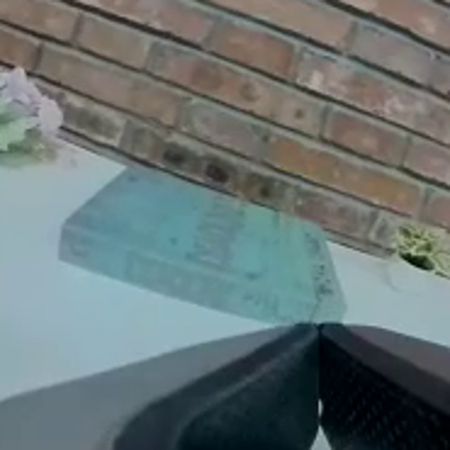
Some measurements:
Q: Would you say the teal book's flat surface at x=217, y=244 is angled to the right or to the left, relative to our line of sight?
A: To the right.
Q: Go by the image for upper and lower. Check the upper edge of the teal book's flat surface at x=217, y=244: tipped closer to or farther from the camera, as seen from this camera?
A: Farther from the camera.
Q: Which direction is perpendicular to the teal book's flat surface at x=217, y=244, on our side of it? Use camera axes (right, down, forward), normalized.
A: (0.28, -0.84, -0.47)
